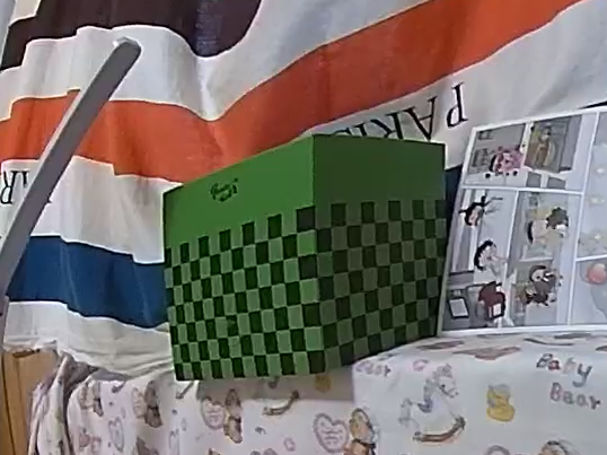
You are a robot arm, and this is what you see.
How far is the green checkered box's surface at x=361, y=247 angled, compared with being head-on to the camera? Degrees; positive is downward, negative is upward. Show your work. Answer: Normal (right, down, forward): x=0.68, y=-0.11, z=-0.73
Result: -7
